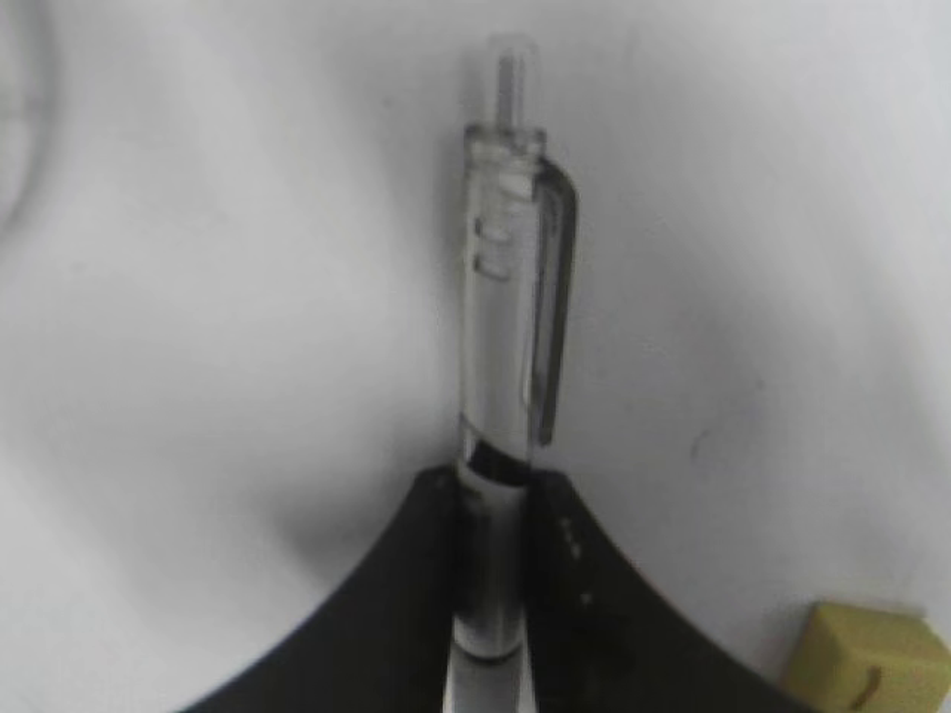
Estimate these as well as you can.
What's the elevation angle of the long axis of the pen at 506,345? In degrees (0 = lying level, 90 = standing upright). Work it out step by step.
Ends: upper 525,36; lower 487,660
Axis, lower to upper (right, down, forward): [0.05, -0.95, -0.32]
Up: [0.03, 0.39, -0.92]
Result: 4 degrees
